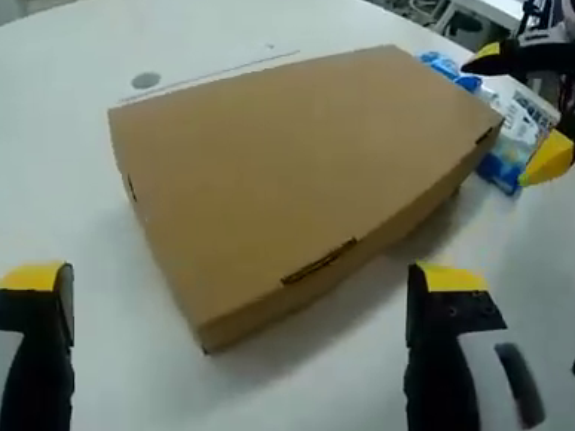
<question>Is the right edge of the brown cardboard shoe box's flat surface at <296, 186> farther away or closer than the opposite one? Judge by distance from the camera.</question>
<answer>farther away</answer>
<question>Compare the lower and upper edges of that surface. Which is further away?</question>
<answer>upper</answer>
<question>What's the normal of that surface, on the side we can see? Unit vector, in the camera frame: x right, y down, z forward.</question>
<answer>[0.13, -0.57, -0.81]</answer>
